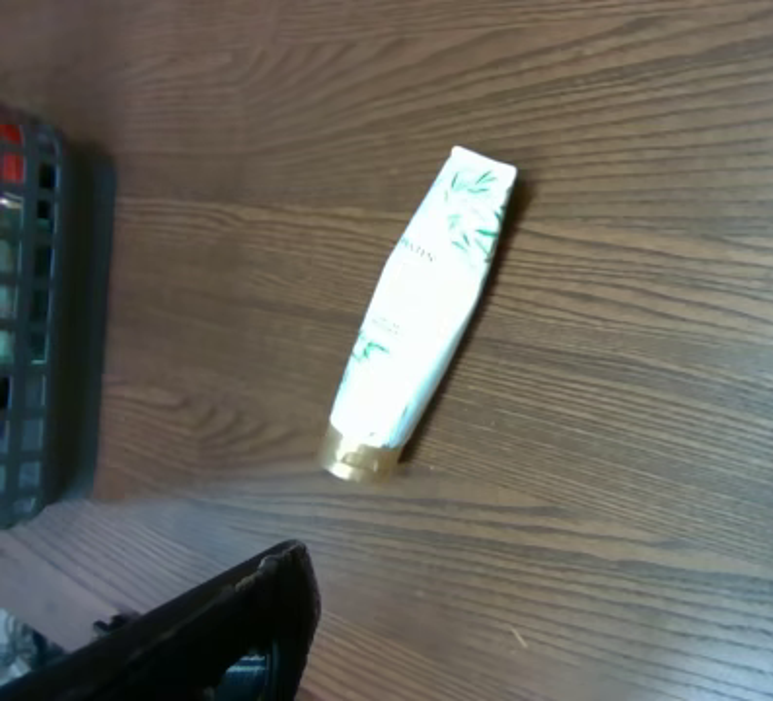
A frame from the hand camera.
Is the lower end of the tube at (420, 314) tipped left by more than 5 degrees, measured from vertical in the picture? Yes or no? yes
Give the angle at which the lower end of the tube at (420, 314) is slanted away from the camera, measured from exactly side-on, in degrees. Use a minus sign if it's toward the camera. 7
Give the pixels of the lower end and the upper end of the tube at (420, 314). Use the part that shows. (347, 479) and (491, 155)
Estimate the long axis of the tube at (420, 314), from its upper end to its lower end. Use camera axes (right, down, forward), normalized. x=-0.38, y=0.91, z=0.18
